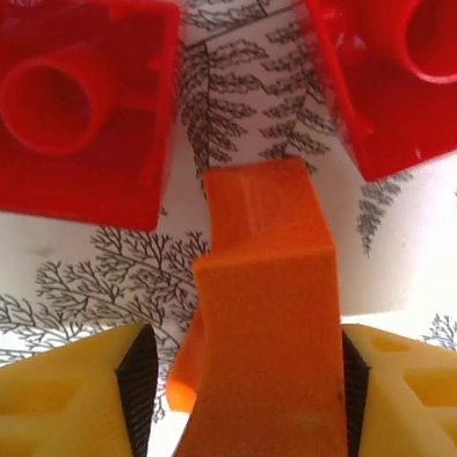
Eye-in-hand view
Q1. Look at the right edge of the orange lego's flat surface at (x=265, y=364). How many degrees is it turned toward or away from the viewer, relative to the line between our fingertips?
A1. Away from the viewer by 4 deg

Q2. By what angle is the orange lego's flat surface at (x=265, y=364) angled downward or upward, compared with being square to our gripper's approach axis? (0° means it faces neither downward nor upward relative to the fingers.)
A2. Upward by 10 deg

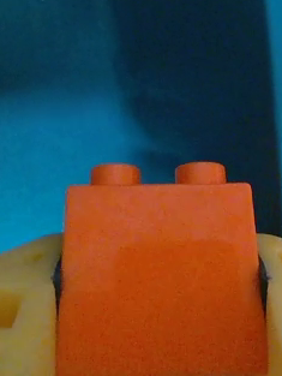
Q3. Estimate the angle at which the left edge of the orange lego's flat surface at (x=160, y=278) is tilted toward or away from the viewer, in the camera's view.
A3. Toward the viewer by 6 deg

